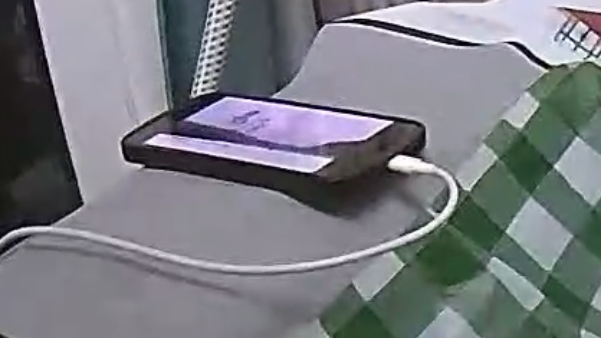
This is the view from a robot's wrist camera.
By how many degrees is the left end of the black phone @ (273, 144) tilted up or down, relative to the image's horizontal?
up by 6 deg
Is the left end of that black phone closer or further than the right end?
further
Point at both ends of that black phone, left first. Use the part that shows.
(125, 130) and (421, 161)
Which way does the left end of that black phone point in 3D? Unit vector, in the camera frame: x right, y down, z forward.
(-0.84, -0.12, 0.53)
